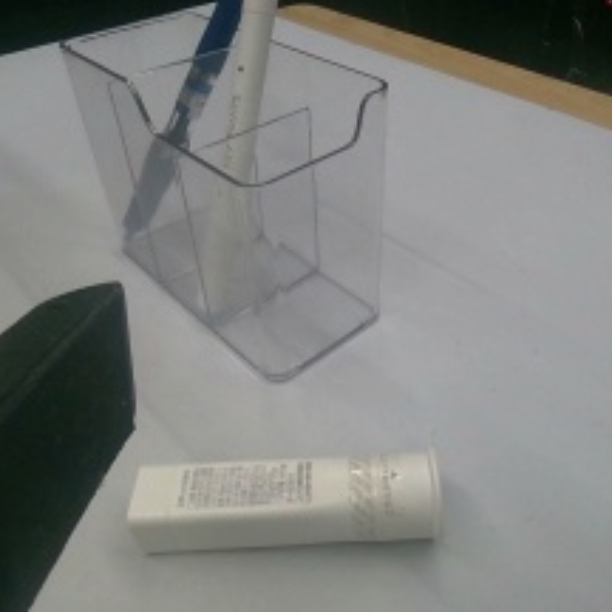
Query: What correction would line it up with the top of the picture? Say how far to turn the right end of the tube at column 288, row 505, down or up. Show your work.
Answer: Ends: right column 440, row 495; left column 129, row 515
Result: Turn it 4 degrees down
